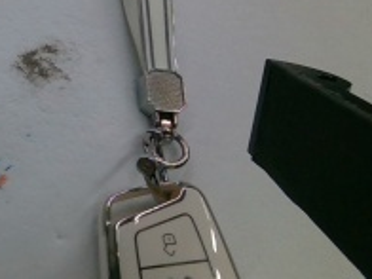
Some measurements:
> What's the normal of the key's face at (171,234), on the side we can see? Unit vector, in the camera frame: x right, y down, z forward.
(0.33, -0.46, -0.82)
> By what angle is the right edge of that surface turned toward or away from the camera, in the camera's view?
Away by 19°.
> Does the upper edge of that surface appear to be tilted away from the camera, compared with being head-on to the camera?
Yes.
